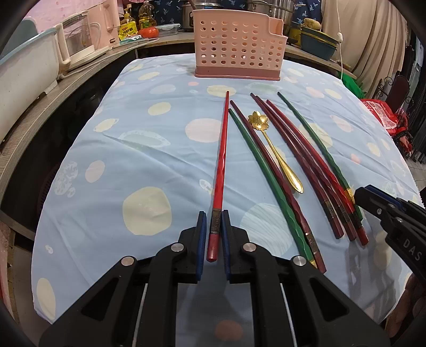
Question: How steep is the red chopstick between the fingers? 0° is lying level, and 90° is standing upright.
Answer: 1 deg

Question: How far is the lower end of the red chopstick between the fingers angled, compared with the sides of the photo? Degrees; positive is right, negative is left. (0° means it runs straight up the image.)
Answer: -6

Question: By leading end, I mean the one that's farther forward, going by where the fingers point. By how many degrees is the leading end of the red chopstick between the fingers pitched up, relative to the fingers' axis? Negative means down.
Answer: 38

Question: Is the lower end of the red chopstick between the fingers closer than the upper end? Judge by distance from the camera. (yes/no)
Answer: yes

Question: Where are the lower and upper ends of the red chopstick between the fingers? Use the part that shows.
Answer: (211, 262) and (227, 91)

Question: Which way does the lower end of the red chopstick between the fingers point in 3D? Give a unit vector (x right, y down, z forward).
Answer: [-0.10, 0.80, -0.59]

